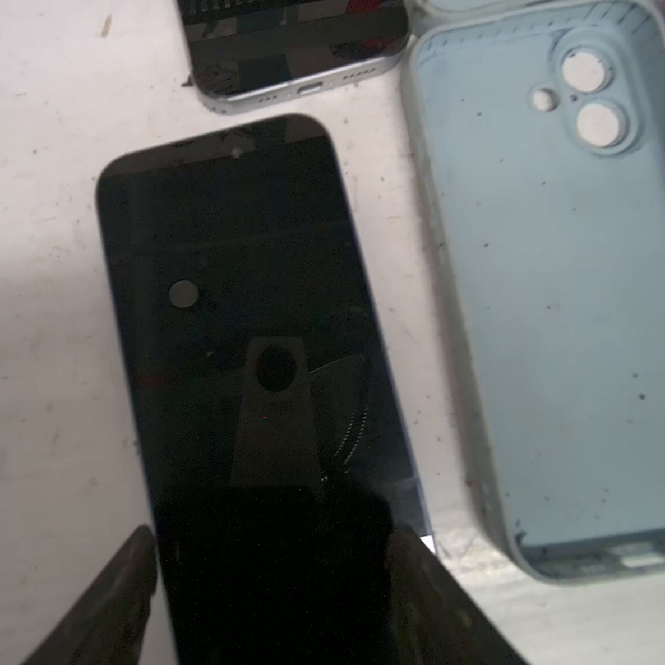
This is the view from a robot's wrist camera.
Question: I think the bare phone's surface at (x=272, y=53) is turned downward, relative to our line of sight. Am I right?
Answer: no

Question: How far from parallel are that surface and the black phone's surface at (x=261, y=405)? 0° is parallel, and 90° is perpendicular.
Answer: 2°

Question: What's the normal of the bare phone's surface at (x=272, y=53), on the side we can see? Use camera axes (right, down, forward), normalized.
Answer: (0.14, -0.11, -0.98)

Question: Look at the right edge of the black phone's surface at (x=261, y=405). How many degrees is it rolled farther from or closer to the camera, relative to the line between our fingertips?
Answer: closer to the camera by 4°

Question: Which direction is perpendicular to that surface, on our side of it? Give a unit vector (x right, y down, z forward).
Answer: (0.11, -0.11, -0.99)

